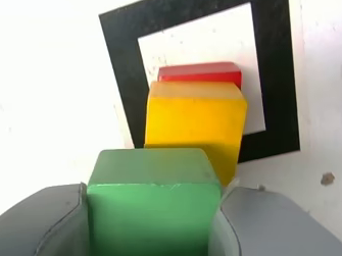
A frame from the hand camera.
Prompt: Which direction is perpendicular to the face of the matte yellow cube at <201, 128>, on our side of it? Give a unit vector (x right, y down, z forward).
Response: x=0.01, y=0.16, z=-0.99

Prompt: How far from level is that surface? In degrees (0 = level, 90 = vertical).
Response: 6°

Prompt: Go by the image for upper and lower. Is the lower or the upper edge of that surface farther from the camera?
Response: lower

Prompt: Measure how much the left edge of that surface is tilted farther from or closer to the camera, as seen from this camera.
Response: 5° closer

